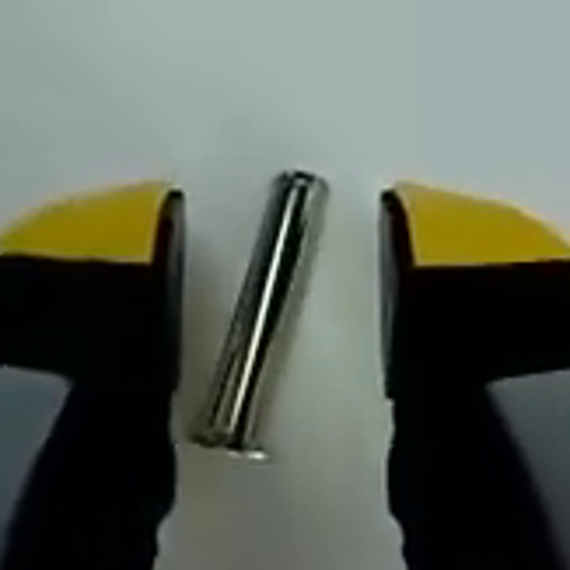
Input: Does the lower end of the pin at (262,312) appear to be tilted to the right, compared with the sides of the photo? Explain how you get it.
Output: Ends: lower (217,449); upper (304,171)
Result: nope
